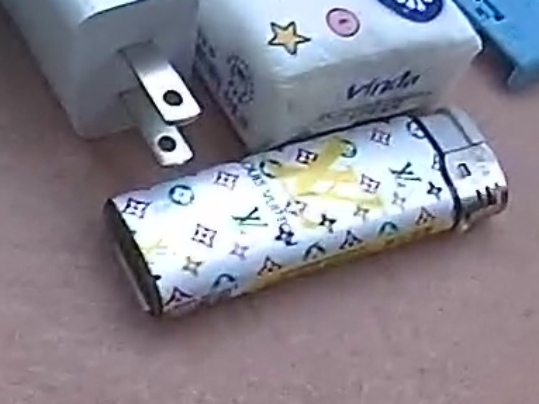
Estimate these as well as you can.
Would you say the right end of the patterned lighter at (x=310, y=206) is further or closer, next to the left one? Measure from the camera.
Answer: Further.
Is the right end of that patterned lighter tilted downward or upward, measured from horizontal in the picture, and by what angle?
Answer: 18° up.
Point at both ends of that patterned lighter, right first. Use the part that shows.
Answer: (x=495, y=148) and (x=123, y=271)
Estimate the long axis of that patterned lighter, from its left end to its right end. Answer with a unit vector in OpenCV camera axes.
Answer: x=0.84, y=-0.30, z=0.45
